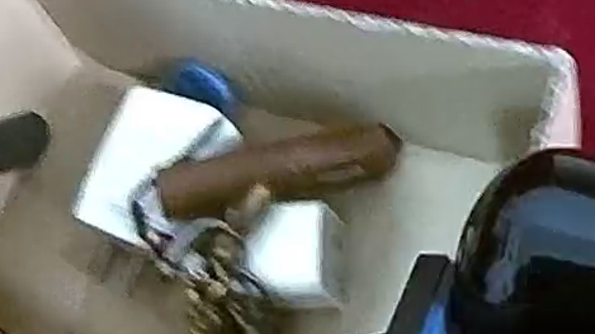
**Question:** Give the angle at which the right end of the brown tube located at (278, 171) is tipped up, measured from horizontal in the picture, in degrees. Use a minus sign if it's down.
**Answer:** 11

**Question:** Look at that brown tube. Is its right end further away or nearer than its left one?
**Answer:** further away

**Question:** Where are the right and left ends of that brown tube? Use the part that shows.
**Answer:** (401, 147) and (156, 194)

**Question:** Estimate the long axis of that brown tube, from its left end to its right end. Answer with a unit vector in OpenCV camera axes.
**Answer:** x=0.96, y=-0.19, z=0.18

